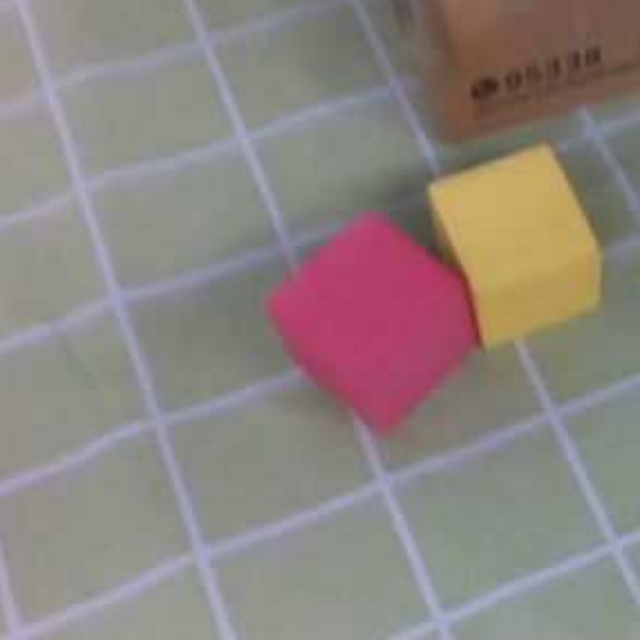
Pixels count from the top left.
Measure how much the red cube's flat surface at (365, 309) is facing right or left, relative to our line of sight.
11° left
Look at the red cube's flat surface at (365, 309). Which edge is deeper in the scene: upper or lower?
Upper
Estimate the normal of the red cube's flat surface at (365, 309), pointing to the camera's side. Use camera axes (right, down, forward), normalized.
x=-0.19, y=-0.45, z=-0.87
